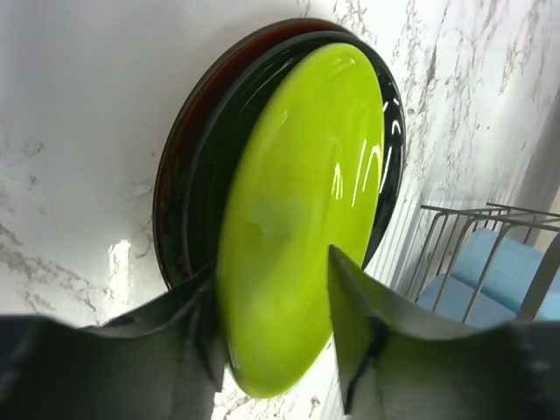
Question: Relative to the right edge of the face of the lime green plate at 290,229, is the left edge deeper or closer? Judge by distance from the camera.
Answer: closer

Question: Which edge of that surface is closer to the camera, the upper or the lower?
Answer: upper

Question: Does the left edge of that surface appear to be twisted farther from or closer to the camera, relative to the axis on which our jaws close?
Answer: closer

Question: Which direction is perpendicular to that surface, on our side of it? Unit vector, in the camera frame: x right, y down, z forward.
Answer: (0.79, 0.20, -0.58)

